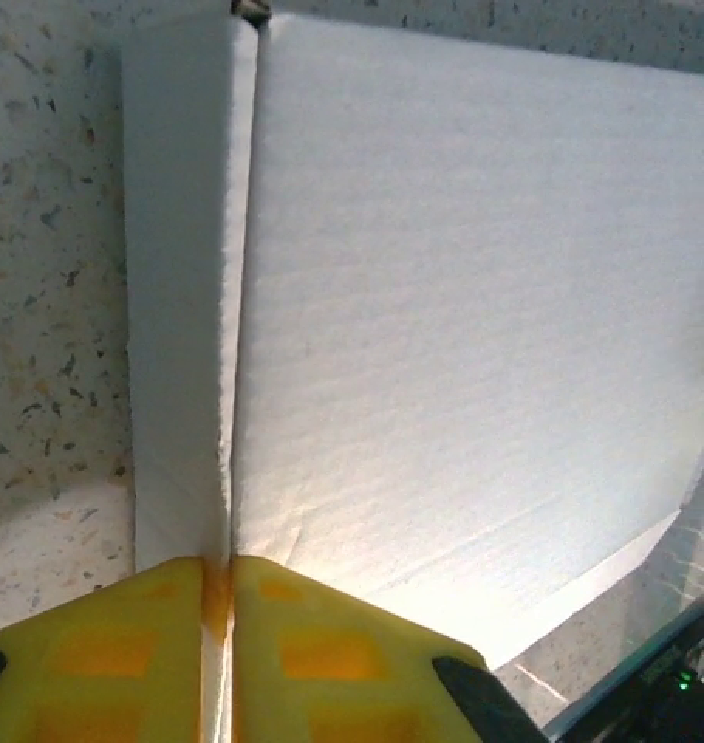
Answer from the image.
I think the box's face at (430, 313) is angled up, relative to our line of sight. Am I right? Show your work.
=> Normal (right, down, forward): [0.70, 0.35, -0.62]
Result: No.
